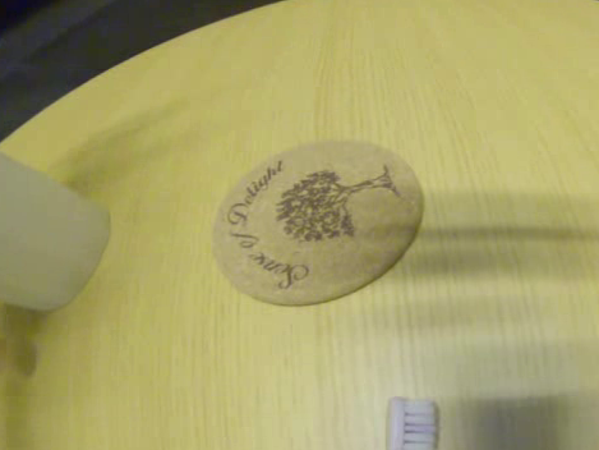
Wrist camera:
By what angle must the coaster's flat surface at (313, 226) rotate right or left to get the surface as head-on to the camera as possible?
turn it right by 18 degrees
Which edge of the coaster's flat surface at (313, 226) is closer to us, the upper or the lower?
the lower edge
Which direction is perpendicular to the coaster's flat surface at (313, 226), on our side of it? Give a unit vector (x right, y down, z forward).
(-0.29, -0.56, -0.78)
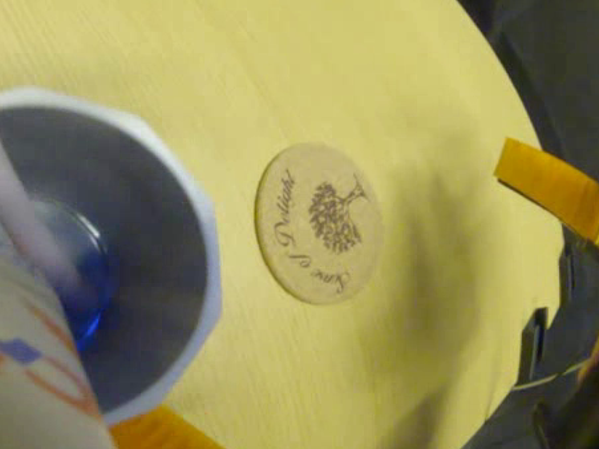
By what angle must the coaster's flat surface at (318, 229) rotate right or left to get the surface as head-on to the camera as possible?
turn it left by 39 degrees
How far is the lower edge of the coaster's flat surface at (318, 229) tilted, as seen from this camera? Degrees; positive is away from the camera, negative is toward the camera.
-10
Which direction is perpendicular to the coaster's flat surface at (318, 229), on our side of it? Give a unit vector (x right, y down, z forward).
(0.59, -0.15, -0.80)
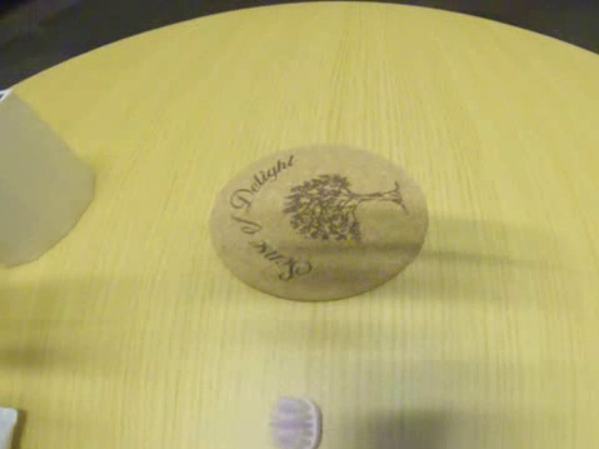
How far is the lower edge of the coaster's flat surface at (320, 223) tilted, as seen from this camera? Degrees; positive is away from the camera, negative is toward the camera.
-37
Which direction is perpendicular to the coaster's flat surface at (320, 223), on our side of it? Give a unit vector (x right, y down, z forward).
(-0.06, -0.60, -0.80)
